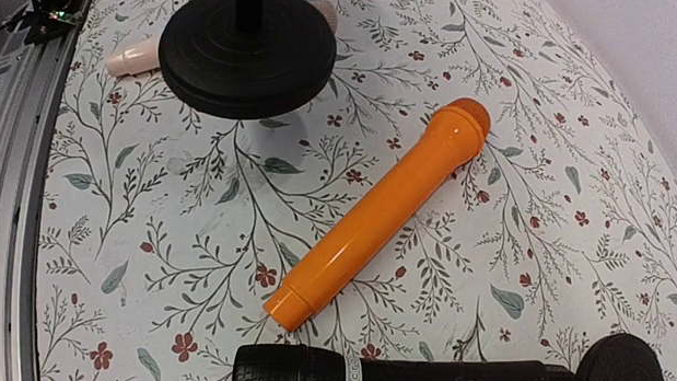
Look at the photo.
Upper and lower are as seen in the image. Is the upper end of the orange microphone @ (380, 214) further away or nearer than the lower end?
Further away.
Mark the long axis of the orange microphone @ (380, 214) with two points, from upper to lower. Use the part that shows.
(481, 105) and (277, 321)
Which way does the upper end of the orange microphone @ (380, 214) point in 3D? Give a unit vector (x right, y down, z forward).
x=0.68, y=-0.66, z=0.33
